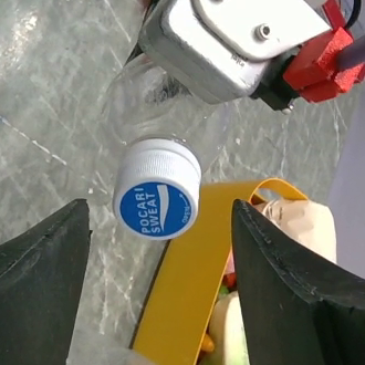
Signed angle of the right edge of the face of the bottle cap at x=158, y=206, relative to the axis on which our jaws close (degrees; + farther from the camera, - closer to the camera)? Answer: -3
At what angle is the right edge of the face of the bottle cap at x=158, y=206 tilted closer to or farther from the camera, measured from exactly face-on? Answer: 6° closer
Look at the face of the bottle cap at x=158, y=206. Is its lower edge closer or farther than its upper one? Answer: farther
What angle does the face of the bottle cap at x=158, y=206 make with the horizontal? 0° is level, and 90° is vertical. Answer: 53°
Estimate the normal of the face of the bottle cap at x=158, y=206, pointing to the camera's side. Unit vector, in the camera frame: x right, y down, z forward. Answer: [-0.04, 0.59, -0.81]
